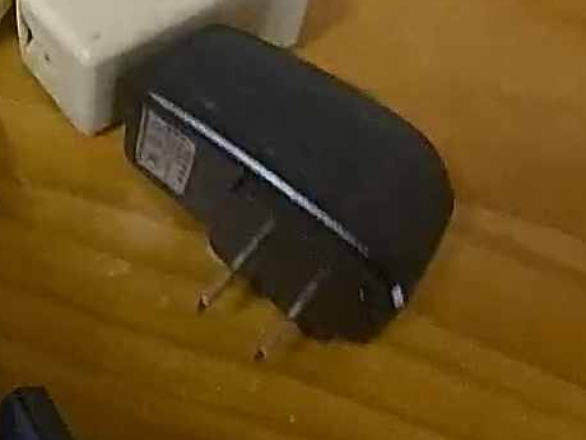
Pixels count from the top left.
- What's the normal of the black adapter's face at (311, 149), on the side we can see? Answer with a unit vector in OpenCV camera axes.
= x=0.29, y=-0.49, z=-0.82
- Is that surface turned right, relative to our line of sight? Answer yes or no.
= yes
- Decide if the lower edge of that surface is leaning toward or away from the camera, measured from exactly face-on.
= toward
